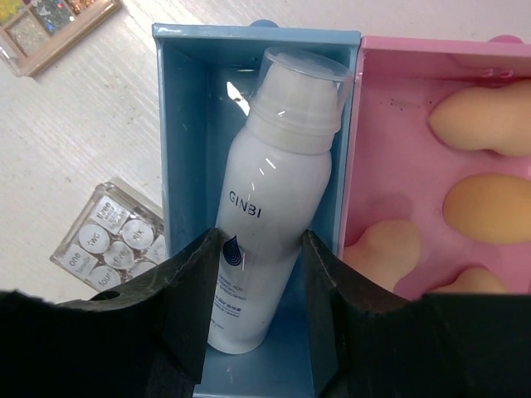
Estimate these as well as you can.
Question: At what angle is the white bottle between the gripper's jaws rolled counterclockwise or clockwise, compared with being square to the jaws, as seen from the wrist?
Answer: 13 degrees clockwise.

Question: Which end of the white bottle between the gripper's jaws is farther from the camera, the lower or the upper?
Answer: The lower end.

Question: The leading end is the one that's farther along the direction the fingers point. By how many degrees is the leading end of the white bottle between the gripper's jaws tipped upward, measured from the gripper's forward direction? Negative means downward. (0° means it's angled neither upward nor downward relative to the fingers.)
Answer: 69

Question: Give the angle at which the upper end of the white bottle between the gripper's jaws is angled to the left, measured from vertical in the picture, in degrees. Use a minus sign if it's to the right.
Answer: -14

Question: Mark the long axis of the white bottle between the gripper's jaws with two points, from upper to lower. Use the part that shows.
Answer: 308,52 and 234,354

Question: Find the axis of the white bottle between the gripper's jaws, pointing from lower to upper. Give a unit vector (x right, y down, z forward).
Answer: x=0.20, y=-0.85, z=-0.48

